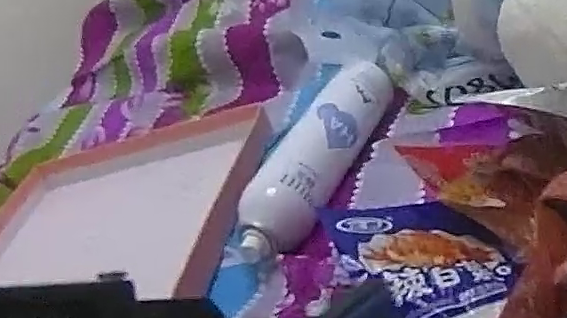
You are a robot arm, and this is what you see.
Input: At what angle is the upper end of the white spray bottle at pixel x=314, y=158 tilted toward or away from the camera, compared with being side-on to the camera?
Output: 44 deg away from the camera.
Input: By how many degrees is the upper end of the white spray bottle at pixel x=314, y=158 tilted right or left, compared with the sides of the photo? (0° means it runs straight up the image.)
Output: 35 deg right.
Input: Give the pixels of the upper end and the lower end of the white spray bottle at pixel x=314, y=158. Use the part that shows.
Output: x=380, y=66 and x=251, y=251
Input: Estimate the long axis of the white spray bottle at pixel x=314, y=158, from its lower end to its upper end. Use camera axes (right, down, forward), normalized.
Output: x=0.46, y=-0.60, z=0.65
